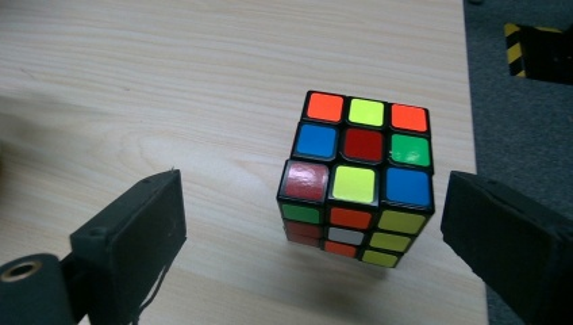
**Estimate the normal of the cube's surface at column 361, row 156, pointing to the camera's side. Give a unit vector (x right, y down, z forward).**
x=-0.06, y=-0.54, z=-0.84

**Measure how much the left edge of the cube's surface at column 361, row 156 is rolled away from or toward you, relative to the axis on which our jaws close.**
away by 4°

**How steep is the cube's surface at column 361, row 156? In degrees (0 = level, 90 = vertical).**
2°

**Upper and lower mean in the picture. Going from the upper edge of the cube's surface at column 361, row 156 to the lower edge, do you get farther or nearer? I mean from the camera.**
nearer

